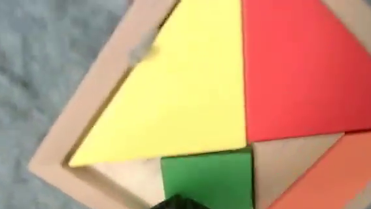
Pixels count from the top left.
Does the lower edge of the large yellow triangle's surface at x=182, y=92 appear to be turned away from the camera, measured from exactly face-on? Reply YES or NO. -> YES
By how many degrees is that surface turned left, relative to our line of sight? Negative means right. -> 3
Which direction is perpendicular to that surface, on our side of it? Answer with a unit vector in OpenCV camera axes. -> [-0.05, 0.21, -0.98]
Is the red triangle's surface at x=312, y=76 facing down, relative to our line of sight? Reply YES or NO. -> YES
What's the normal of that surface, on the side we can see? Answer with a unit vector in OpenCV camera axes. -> [-0.01, 0.21, -0.98]
